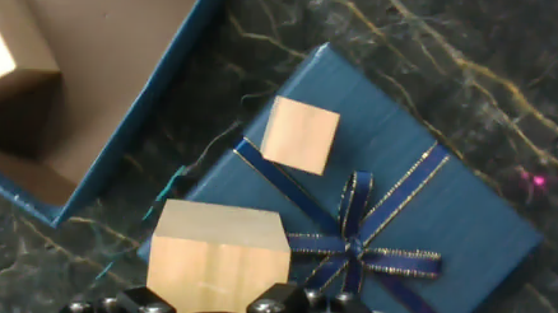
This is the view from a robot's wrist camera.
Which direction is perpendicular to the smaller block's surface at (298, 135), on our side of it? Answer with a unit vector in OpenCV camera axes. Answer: (0.07, 0.04, -1.00)
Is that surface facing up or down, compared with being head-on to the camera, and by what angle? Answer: 0°
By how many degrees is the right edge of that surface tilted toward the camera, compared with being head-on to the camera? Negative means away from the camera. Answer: -6
